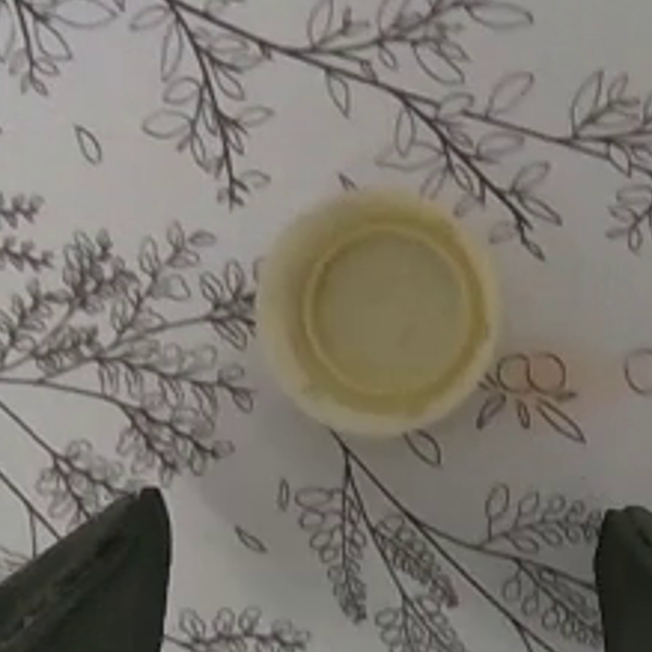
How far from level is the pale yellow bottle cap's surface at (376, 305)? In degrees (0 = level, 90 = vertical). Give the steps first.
Normal (right, down, forward): x=-0.22, y=0.06, z=-0.97
Up: x=-0.22, y=0.03, z=-0.97
Result: 2°
